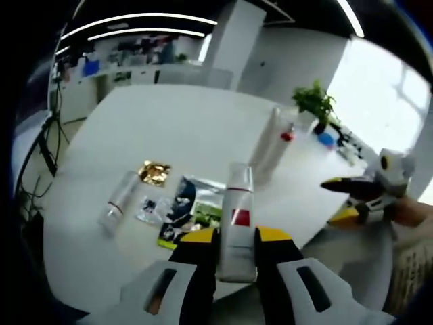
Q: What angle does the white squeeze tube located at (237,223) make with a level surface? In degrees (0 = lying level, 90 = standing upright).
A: 7°.
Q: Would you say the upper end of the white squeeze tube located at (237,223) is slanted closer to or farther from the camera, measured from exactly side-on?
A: Farther from the camera.
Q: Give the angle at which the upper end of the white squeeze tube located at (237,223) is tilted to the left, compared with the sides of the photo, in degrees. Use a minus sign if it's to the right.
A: -2
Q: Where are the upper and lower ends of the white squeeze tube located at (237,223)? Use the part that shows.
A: (238,163) and (234,282)
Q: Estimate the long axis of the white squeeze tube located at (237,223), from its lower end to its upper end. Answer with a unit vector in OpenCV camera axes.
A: x=0.12, y=-0.71, z=0.69
